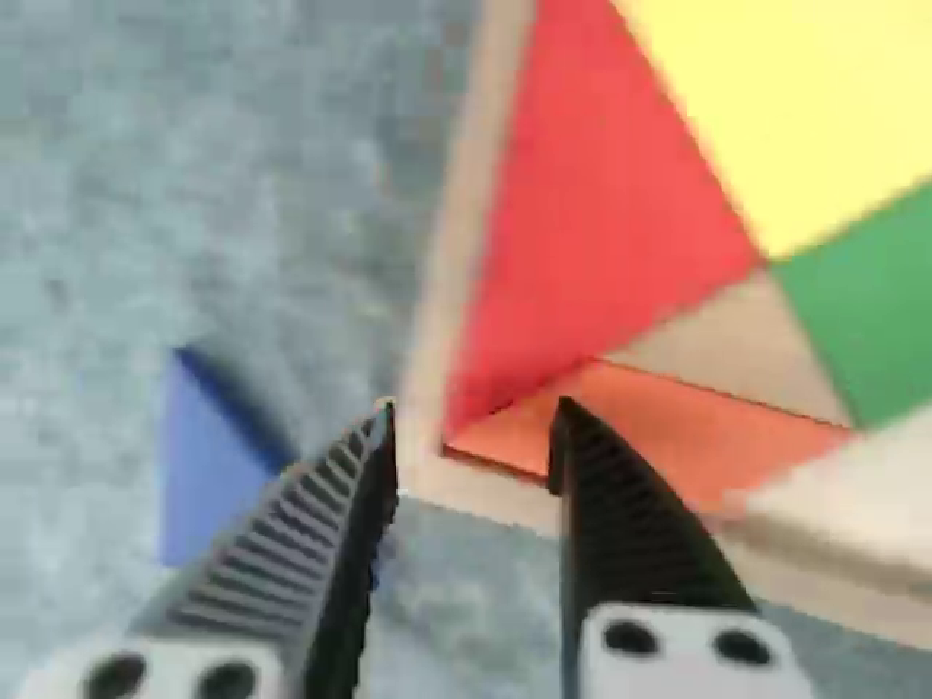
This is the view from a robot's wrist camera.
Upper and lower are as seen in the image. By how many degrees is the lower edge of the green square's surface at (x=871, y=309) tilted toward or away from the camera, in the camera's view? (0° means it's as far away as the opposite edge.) 7° away
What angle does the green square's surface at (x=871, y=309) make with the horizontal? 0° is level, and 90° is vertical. 1°
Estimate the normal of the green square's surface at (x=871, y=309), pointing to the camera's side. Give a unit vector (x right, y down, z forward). (-0.14, 0.17, -0.98)
